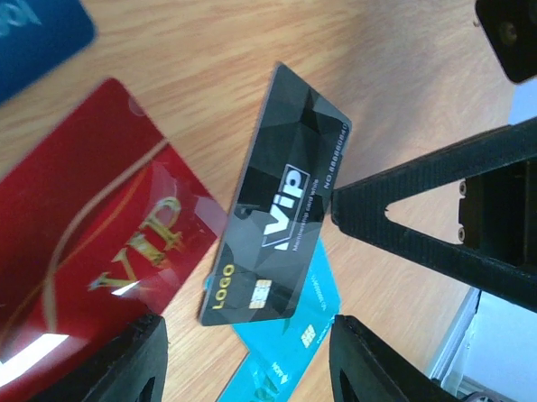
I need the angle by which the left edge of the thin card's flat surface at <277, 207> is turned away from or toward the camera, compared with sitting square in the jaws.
Toward the camera by 46°.
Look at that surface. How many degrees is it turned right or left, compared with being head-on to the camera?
Right by 52°.
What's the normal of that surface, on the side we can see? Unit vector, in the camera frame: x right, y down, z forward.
[0.75, 0.22, -0.62]
